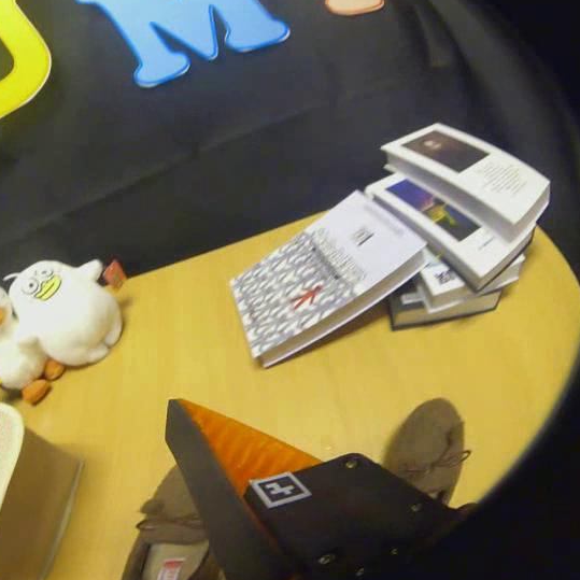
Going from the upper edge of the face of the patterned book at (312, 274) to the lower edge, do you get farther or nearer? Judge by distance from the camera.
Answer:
nearer
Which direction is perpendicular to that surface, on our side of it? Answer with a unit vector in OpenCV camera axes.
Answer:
(-0.43, -0.58, -0.69)
